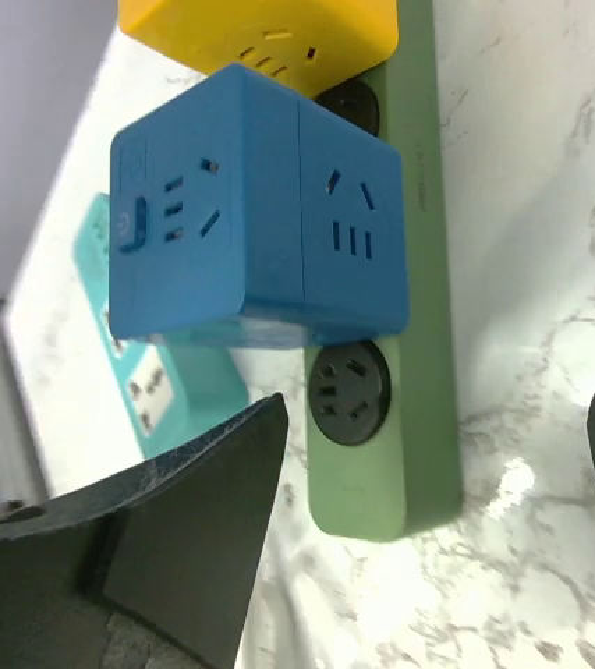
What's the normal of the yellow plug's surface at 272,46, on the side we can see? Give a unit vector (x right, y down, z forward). [0.07, 0.98, -0.19]
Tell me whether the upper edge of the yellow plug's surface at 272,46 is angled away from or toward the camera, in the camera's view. toward
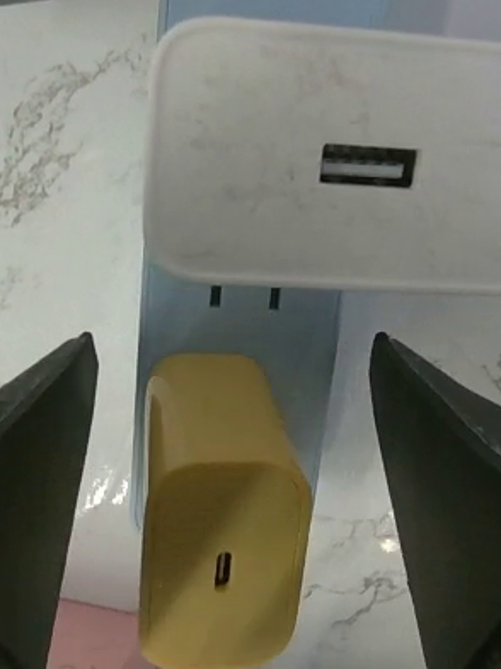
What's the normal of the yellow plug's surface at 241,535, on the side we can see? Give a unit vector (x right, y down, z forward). [0.12, 0.40, -0.91]
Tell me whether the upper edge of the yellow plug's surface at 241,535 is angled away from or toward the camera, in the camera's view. toward
